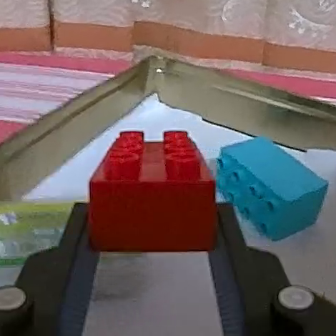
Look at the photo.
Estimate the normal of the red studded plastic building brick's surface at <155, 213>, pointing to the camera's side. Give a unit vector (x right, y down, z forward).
x=0.05, y=0.27, z=-0.96

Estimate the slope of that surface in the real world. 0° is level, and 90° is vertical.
72 degrees

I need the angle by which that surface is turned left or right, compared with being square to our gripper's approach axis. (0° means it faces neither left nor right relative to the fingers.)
0 degrees

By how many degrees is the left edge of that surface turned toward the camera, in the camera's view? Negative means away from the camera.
1

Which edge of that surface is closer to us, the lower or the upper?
The upper edge

